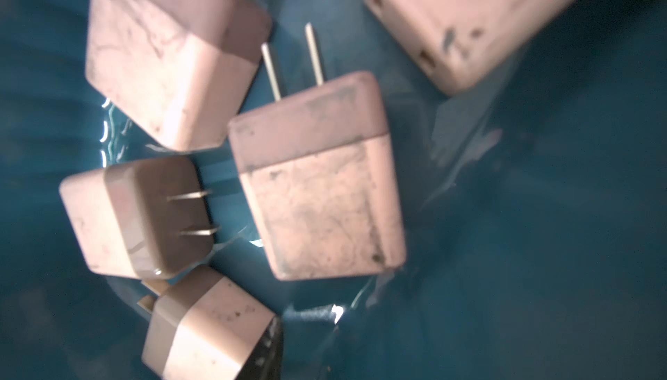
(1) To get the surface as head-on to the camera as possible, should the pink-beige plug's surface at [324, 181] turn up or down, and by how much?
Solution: turn it up by 12°
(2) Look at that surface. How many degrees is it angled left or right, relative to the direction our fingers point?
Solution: left by 12°
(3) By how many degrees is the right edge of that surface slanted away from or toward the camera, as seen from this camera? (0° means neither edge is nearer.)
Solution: toward by 14°
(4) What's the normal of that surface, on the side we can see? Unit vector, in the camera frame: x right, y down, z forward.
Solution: x=-0.19, y=0.23, z=-0.95
